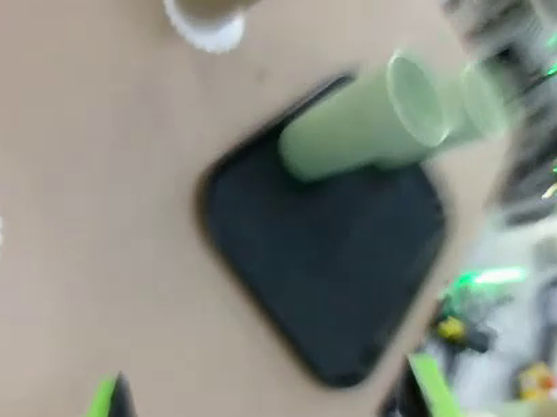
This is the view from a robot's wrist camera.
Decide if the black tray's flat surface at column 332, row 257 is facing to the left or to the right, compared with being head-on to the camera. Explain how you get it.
Normal (right, down, forward): x=0.62, y=-0.26, z=-0.74
Result: to the right
